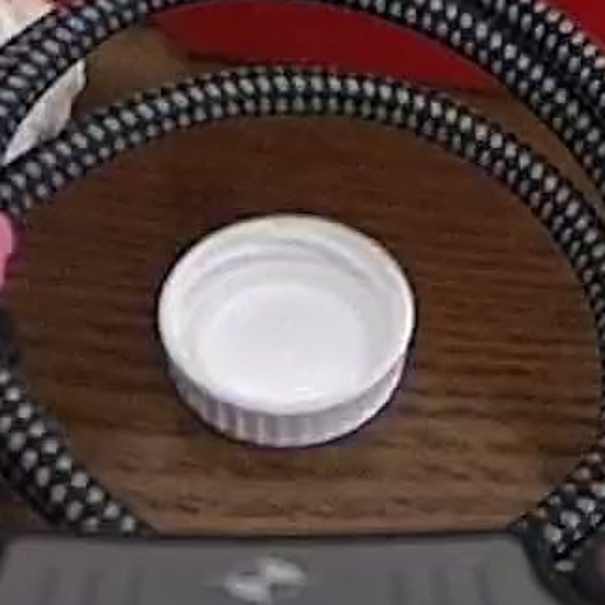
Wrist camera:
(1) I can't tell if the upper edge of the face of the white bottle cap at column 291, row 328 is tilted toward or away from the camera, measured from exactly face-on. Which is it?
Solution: away
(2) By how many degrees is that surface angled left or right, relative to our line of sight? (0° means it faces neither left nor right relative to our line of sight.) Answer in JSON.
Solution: {"direction": "none", "degrees": 0}
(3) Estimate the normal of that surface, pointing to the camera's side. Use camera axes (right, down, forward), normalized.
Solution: [0.00, -0.60, -0.80]
